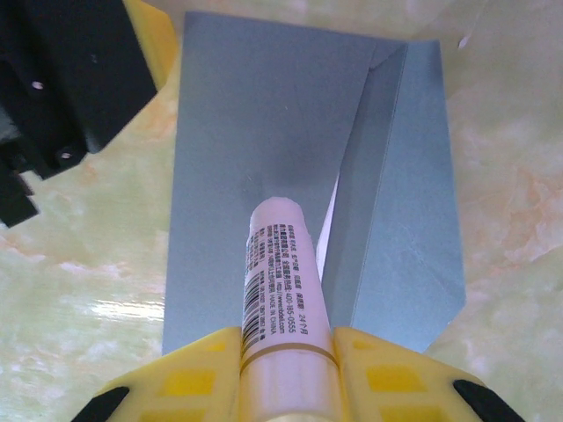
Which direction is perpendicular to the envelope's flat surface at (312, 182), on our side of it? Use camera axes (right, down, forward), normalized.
x=-0.03, y=0.21, z=-0.98
